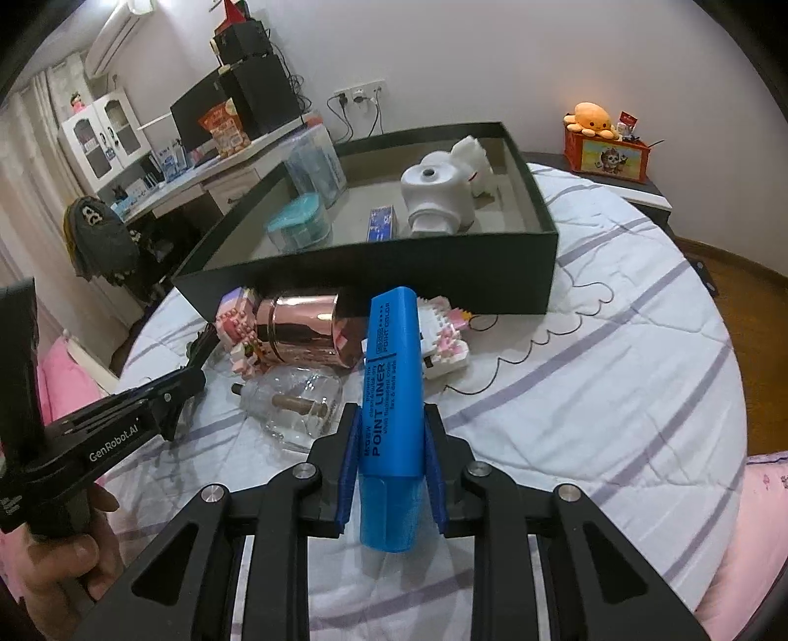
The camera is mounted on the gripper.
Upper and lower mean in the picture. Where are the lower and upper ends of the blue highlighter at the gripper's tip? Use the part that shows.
x=389, y=552 and x=396, y=287
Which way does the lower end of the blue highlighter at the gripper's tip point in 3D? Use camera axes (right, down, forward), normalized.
[-0.02, 0.90, -0.44]
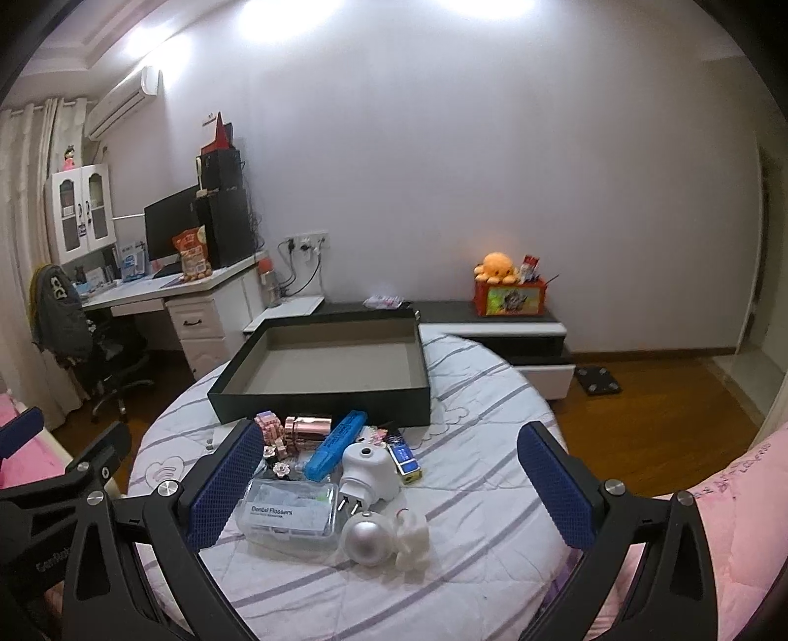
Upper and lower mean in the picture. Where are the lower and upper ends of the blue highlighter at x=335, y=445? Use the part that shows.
x=309, y=481 and x=362, y=410
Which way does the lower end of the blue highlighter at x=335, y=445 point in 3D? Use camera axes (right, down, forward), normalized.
[-0.34, 0.33, -0.88]
